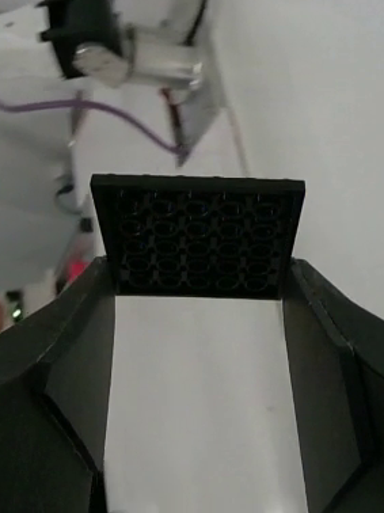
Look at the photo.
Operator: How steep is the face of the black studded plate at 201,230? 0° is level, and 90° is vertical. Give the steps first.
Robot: Normal (right, down, forward): (-0.07, 0.77, -0.64)
Up: (-0.90, 0.01, -0.43)
Result: 70°
